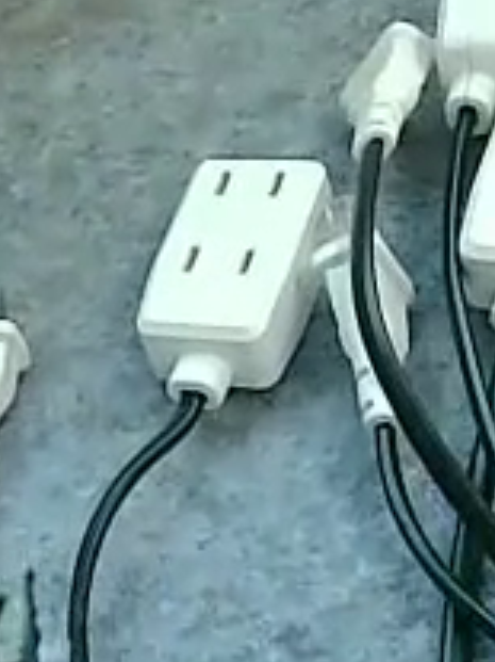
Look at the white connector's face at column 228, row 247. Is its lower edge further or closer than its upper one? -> Closer
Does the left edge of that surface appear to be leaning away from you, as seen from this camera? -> Yes
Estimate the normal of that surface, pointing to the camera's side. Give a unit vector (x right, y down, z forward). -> (-0.21, -0.65, -0.73)
